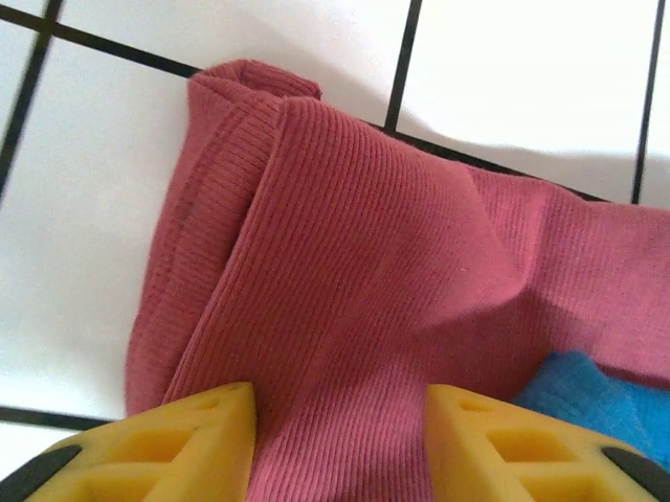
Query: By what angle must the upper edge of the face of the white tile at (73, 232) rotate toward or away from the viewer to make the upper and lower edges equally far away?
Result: turn it 6 degrees toward the viewer
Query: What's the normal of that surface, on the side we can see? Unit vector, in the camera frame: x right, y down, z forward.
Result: [0.24, -0.07, -0.97]
